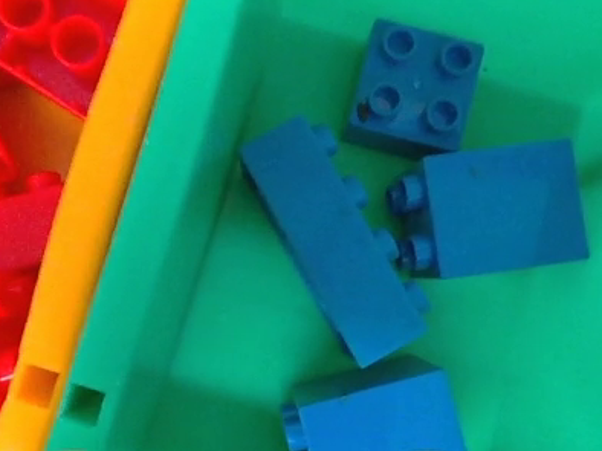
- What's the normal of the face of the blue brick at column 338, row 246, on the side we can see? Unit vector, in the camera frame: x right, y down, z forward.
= x=0.08, y=-0.14, z=-0.99
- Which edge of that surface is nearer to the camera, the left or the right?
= left
